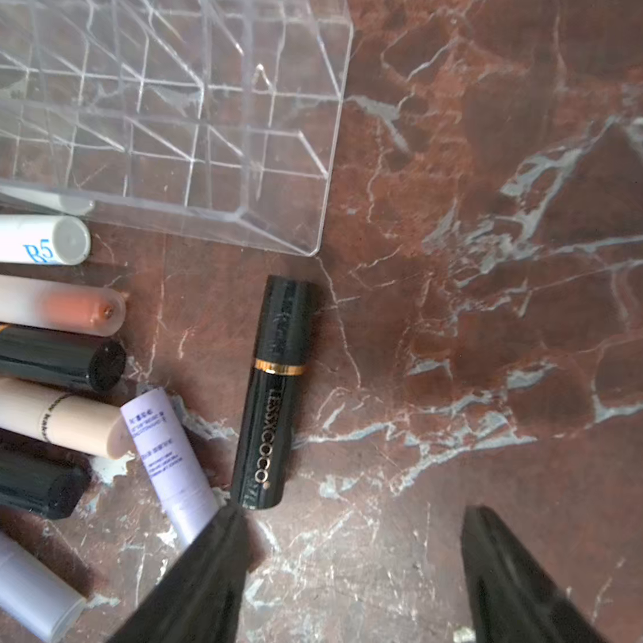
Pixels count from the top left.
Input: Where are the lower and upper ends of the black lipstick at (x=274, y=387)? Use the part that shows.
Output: (x=250, y=508) and (x=295, y=279)
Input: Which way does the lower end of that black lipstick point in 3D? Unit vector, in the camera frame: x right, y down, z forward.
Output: [-0.20, 0.98, 0.05]
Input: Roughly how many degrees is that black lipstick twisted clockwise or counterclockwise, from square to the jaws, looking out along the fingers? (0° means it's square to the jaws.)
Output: Clockwise by 13 deg.
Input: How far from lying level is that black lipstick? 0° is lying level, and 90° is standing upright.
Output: 2 deg.
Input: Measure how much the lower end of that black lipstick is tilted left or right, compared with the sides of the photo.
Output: Left by 11 deg.
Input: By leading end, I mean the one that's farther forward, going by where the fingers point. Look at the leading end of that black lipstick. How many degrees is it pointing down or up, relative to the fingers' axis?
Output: Up by 63 deg.
